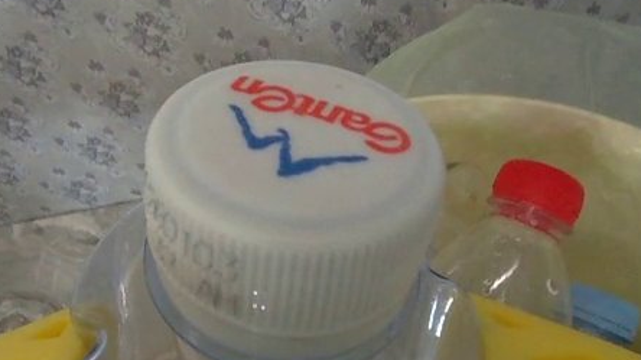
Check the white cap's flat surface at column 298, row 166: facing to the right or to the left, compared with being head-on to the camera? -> right
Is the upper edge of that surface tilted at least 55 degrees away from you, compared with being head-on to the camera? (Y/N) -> N
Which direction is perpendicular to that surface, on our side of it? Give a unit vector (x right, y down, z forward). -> [0.14, -0.71, -0.69]
